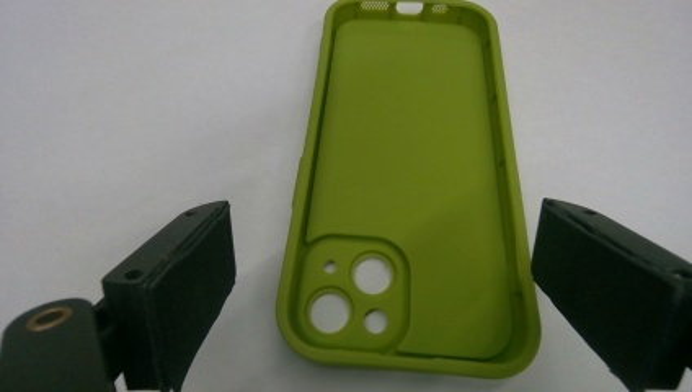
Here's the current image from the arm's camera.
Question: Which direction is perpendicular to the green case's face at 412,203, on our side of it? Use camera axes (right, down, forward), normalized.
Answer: [-0.03, -0.42, -0.91]

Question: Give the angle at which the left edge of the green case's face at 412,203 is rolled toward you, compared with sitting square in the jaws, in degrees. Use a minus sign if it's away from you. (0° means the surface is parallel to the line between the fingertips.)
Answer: -1

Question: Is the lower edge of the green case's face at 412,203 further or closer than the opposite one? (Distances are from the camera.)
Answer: closer

